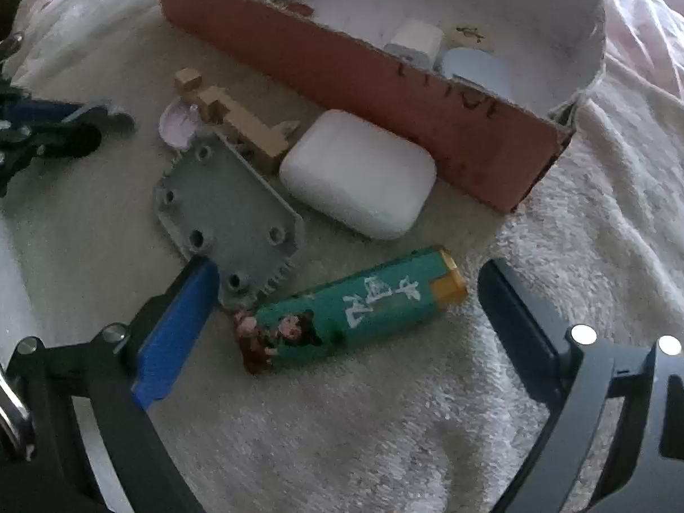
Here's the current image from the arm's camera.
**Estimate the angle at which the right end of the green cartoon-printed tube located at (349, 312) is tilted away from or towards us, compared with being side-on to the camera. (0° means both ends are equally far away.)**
away by 7°

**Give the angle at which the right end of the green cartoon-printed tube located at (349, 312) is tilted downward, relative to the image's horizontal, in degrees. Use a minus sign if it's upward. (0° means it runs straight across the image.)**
-20

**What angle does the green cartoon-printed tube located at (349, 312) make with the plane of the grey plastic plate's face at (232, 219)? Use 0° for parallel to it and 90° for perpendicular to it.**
3°

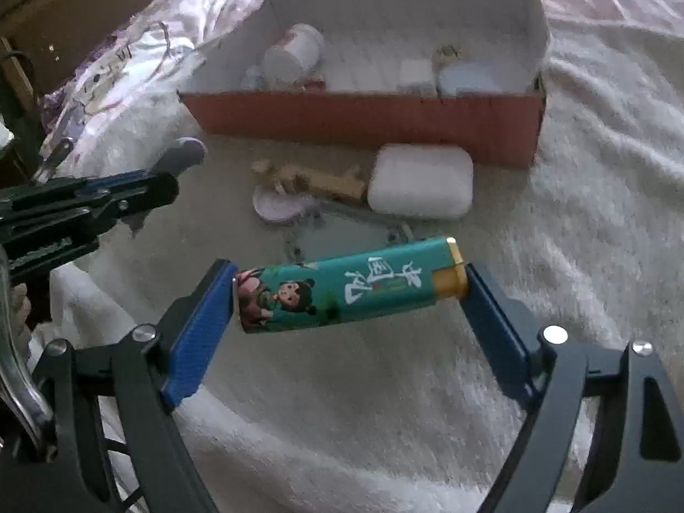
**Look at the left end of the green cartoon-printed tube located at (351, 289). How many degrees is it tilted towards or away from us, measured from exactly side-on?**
0°

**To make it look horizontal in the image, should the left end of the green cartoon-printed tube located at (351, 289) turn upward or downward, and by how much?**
turn it up by 10°

